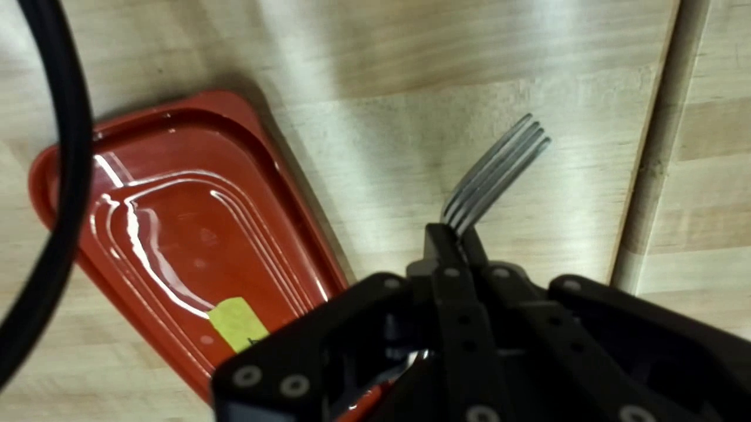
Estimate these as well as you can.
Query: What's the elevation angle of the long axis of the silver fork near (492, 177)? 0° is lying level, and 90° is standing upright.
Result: 16°
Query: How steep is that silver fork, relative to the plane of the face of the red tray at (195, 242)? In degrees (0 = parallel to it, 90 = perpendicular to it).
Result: 14°
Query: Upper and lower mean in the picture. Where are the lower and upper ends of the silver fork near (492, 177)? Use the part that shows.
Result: (447, 227) and (541, 123)
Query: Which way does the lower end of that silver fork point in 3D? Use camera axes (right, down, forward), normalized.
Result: [-0.64, 0.75, 0.16]
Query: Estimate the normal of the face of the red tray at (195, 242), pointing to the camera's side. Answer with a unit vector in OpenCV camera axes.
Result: [0.03, 0.53, -0.85]
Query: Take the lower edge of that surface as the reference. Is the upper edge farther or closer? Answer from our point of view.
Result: closer
